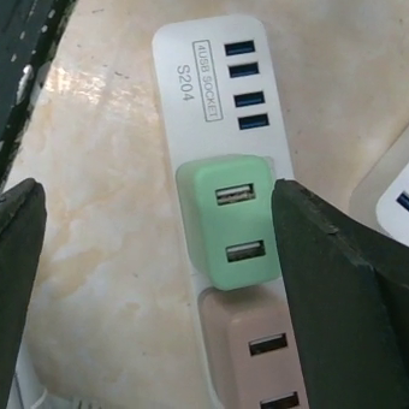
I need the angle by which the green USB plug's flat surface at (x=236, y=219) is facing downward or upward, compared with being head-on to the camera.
6° down.
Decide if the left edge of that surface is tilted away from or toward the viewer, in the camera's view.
Toward.
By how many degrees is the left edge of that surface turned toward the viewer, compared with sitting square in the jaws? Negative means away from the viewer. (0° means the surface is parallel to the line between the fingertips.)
4
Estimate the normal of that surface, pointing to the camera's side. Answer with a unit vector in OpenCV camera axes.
(0.14, 0.07, -0.99)
